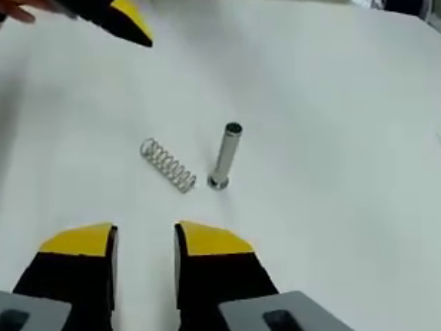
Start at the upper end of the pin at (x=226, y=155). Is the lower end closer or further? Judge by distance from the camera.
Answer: Further.
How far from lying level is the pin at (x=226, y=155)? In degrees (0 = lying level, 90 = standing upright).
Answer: 89 degrees.
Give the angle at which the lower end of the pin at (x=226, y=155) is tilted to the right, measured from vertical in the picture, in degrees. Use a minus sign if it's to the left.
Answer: -18
